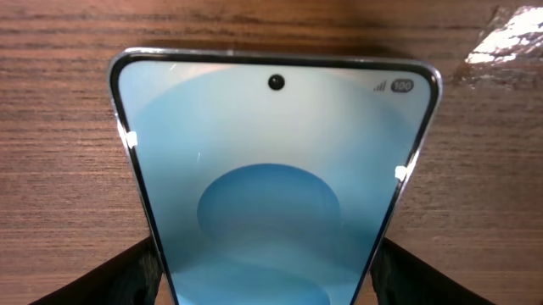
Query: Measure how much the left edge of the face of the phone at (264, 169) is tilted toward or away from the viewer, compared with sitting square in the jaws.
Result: 0°.
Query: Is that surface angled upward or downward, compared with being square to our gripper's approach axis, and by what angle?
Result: 4° down.
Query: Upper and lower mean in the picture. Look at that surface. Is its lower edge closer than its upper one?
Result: No.
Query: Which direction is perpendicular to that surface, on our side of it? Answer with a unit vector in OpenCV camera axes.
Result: x=0.00, y=0.50, z=-0.87
